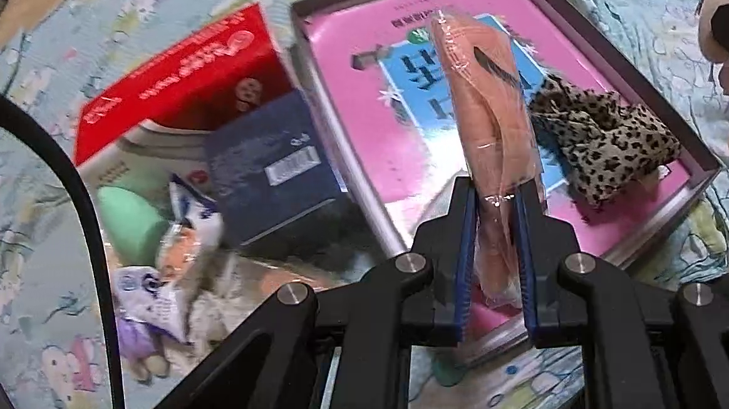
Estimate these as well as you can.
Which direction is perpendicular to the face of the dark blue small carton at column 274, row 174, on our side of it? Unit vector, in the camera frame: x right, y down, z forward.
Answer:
[-0.18, -0.26, -0.95]
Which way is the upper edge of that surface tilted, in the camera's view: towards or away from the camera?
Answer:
Away
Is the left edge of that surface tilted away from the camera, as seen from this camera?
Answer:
Yes
